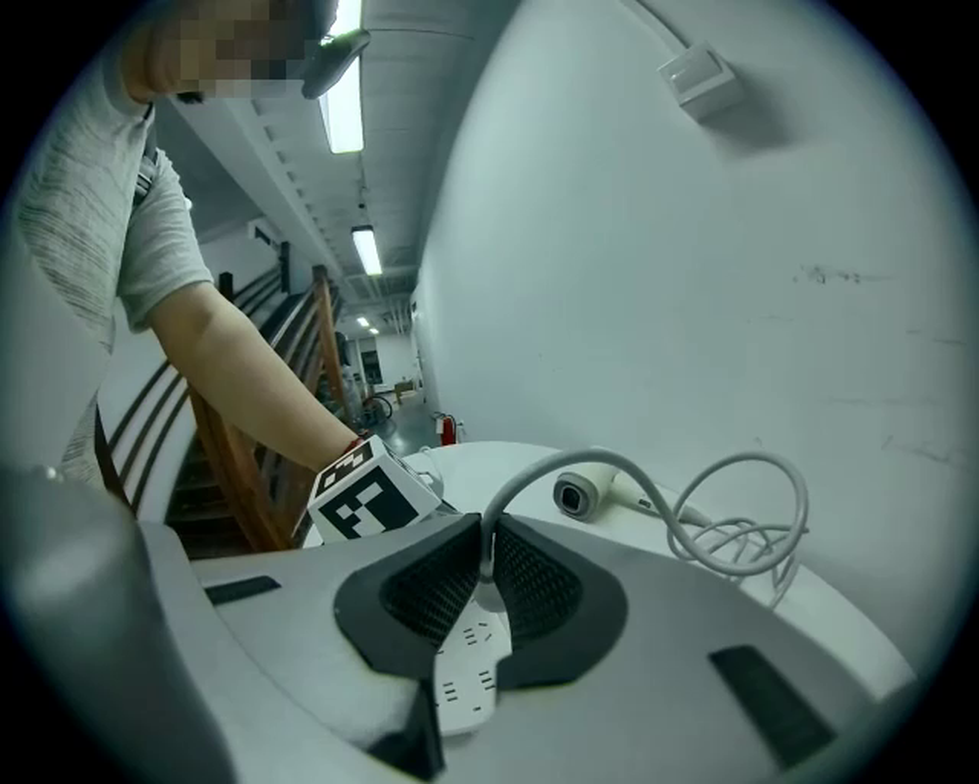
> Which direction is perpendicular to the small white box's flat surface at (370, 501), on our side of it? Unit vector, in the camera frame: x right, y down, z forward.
(0.53, 0.00, -0.85)
